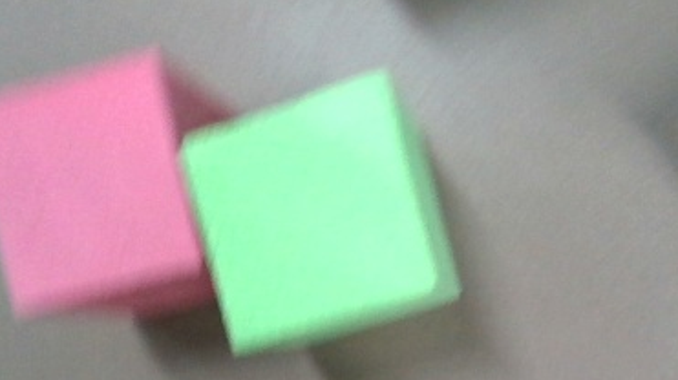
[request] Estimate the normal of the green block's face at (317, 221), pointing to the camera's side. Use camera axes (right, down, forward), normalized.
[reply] x=-0.27, y=-0.18, z=-0.95
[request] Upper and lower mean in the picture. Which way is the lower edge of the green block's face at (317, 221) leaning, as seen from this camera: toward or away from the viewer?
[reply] toward
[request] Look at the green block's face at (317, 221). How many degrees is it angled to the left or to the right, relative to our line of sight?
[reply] left by 17 degrees
